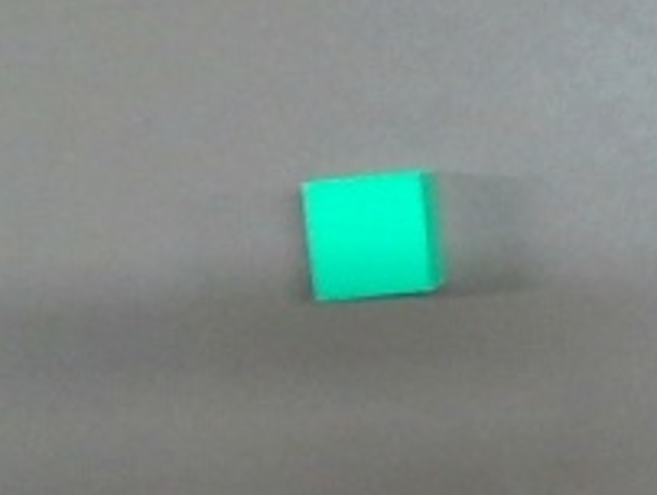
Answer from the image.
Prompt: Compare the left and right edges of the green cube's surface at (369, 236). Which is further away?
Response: the left edge

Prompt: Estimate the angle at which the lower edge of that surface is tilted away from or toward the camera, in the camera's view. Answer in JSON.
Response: {"direction": "toward", "degrees": 2}

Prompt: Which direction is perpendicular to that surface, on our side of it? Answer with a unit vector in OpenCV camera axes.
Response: x=-0.25, y=-0.03, z=-0.97

